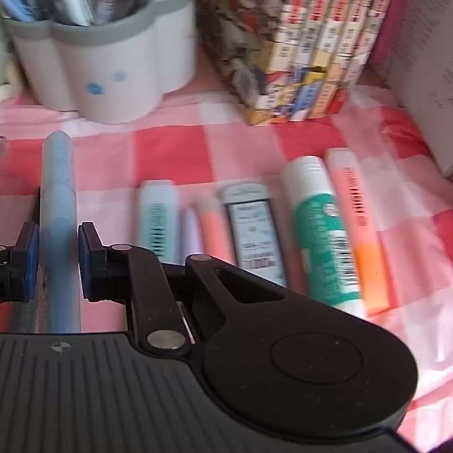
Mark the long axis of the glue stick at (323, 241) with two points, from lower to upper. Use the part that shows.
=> (343, 325) and (294, 159)
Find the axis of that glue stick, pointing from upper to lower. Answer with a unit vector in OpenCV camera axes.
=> (0.18, 0.85, -0.49)
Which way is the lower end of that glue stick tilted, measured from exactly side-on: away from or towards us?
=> Towards us
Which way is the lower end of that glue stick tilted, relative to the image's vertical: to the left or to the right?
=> To the right
